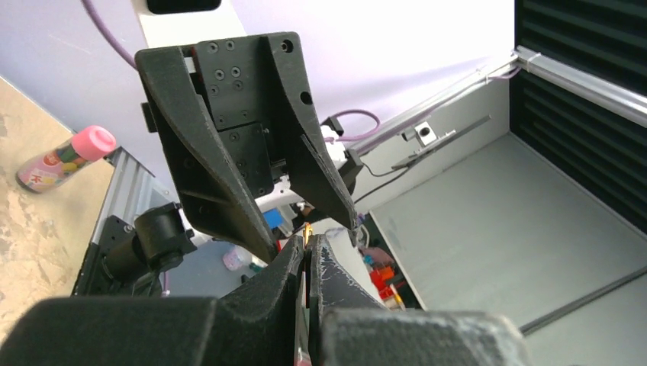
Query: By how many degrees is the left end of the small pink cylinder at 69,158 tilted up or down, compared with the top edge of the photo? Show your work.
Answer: Ends: left 22,186; right 110,133
Result: Down by 31°.
